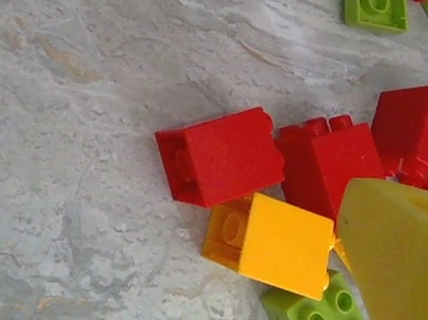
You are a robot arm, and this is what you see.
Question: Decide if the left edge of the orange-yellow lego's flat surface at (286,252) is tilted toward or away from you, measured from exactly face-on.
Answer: Toward

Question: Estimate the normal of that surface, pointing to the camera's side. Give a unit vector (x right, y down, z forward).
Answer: x=0.46, y=0.02, z=-0.89

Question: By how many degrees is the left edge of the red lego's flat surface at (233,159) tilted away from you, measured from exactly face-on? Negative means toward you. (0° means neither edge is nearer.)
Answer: -28

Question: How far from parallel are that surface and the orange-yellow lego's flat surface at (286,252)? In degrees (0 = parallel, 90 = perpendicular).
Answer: 2°

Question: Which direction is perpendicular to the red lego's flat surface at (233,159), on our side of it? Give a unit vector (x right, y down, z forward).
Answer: x=0.45, y=-0.01, z=-0.90

